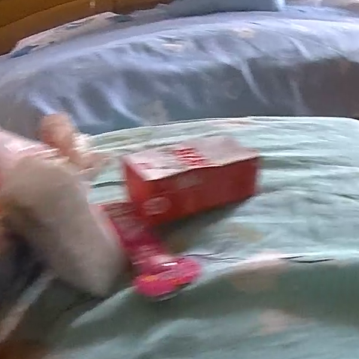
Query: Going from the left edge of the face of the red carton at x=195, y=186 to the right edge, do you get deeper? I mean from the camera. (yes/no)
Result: yes
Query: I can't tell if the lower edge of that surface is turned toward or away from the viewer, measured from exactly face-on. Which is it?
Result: away
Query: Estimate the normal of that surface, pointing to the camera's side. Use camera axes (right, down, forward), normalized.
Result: (0.27, 0.30, -0.92)
